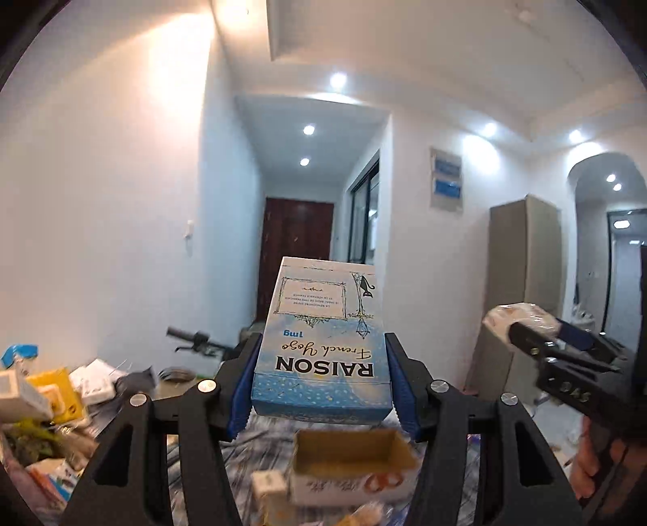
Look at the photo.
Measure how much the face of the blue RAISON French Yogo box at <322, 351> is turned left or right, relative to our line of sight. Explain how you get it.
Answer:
Normal (right, down, forward): (0.09, -0.78, -0.61)
Result: Right by 6°.
